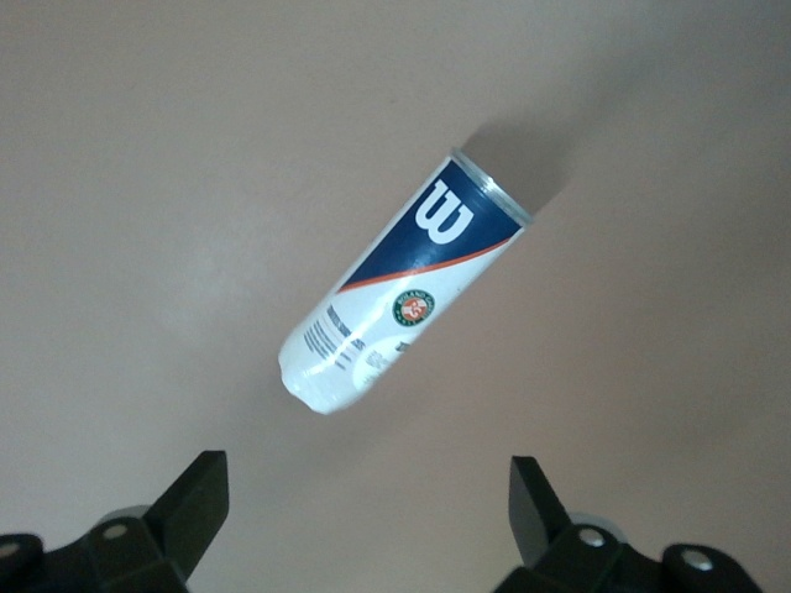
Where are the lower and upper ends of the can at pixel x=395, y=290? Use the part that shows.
x=295, y=396 and x=496, y=183
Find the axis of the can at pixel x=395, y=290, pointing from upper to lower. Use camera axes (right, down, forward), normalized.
(-0.65, 0.69, 0.32)
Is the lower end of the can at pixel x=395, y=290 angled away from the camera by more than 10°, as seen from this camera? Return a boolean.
True
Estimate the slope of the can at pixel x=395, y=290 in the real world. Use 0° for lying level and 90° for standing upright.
1°.
